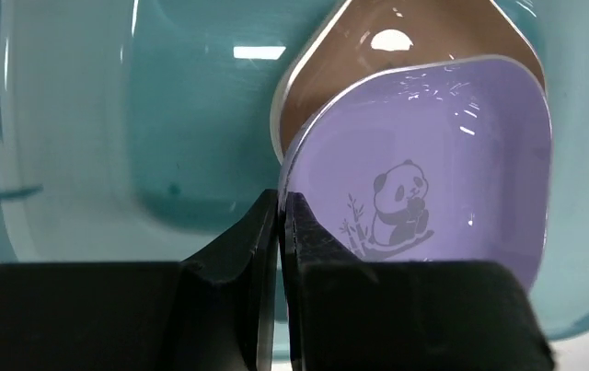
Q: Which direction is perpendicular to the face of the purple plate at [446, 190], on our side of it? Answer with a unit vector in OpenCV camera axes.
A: [0.23, 0.28, -0.93]
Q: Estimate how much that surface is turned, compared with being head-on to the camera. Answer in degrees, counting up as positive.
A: -20
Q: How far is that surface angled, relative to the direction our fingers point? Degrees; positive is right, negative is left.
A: 17
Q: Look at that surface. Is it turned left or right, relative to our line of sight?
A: right
